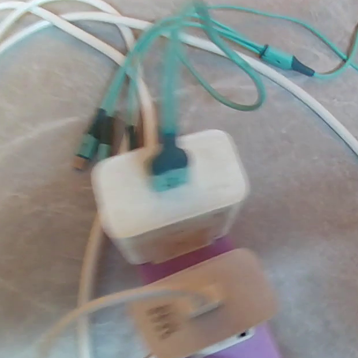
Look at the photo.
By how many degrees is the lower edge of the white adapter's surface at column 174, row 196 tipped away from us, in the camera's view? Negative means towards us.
-16
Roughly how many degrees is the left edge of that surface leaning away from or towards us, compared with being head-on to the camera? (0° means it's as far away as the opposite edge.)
2 degrees towards
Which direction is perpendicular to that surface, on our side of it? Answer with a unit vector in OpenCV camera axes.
(0.04, -0.32, -0.95)
